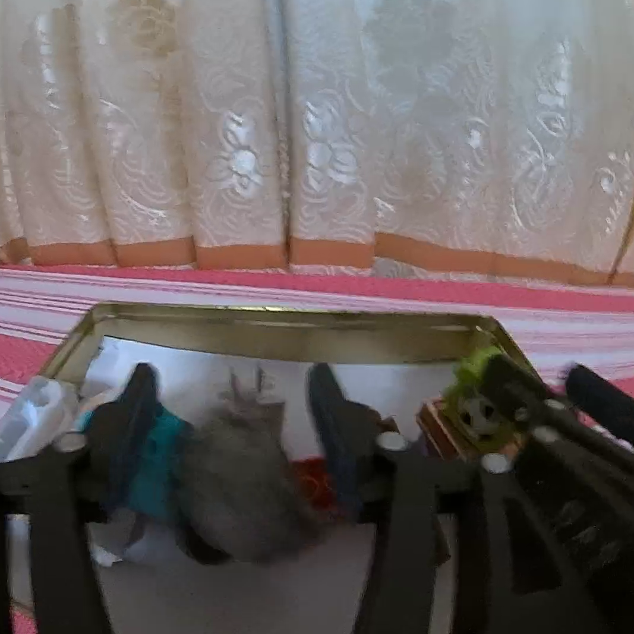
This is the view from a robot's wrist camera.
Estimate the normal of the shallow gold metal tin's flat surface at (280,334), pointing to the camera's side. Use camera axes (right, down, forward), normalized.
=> [0.09, 0.47, -0.88]
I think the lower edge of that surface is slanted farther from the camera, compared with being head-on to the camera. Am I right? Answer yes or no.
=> yes
